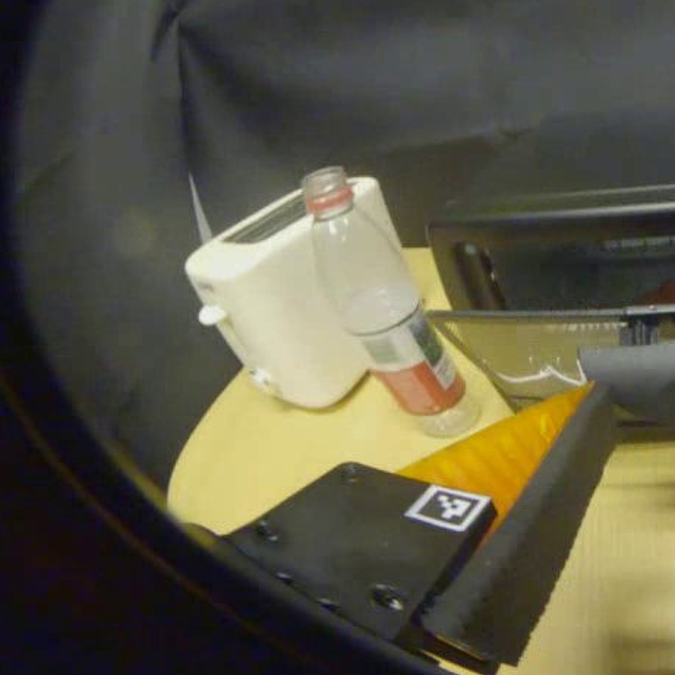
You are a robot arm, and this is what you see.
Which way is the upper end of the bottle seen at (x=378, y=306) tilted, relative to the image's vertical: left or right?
left
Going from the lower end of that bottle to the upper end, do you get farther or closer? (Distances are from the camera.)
closer
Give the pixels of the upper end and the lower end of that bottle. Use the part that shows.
(x=321, y=169) and (x=462, y=432)
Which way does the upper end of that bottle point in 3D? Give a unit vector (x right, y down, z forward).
x=-0.45, y=-0.83, z=-0.32
